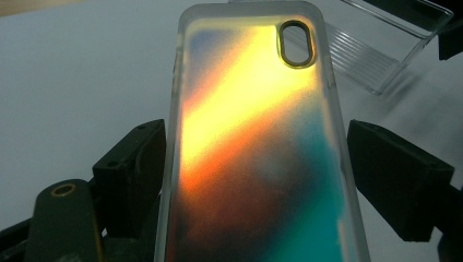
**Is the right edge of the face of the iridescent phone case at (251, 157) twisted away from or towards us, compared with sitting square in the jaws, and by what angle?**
3 deg towards

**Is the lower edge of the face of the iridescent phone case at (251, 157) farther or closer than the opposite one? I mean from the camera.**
closer

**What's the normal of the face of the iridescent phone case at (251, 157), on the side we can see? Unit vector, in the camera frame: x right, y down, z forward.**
[-0.05, -0.37, -0.93]

